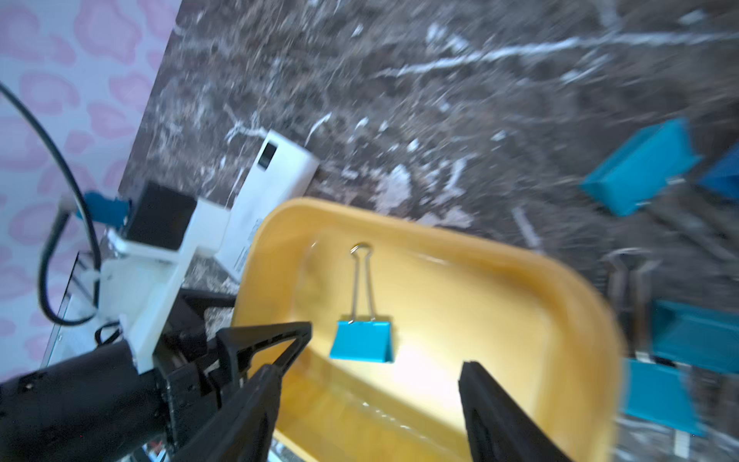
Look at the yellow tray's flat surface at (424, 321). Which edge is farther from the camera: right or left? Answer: the left edge
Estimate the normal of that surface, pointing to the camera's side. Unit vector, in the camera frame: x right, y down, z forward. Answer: (-0.37, -0.13, -0.92)
